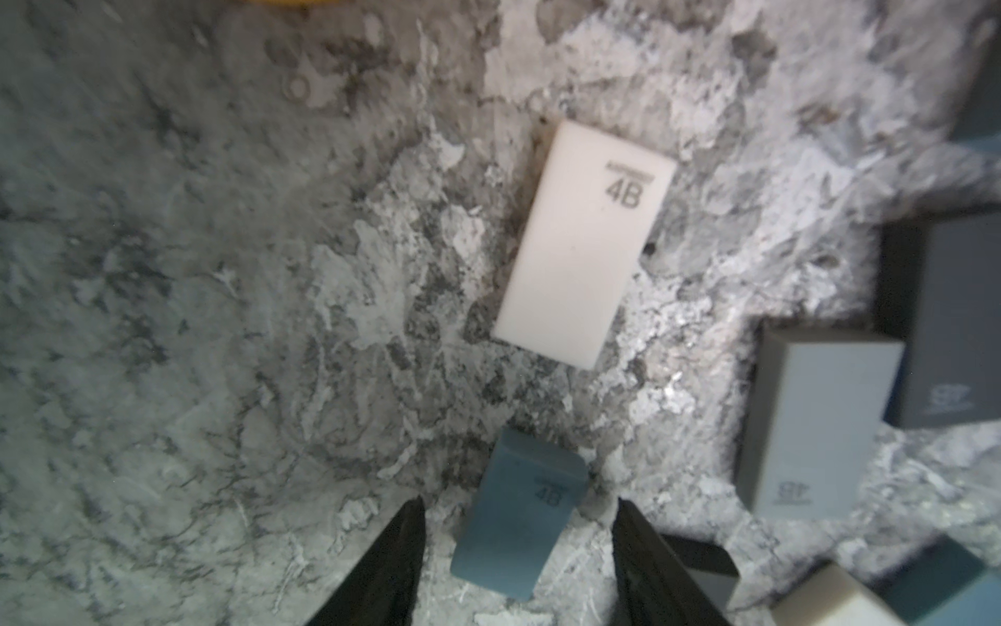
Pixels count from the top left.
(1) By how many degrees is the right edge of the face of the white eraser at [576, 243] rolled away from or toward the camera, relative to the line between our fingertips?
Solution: 4° toward the camera.
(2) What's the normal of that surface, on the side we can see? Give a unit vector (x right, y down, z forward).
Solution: (-0.11, 0.30, -0.95)
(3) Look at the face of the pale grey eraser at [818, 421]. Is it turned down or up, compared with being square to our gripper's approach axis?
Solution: Up.
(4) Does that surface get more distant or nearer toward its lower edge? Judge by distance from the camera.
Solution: More distant.
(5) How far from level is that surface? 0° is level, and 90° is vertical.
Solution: 1°.
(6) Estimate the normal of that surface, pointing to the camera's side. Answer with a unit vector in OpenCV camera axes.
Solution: (-0.07, 0.28, -0.96)
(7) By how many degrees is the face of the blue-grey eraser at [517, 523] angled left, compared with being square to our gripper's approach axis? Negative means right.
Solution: 4
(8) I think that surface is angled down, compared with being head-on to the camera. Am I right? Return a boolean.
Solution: True
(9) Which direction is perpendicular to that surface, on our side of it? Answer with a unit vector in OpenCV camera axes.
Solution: (-0.09, 0.28, -0.96)
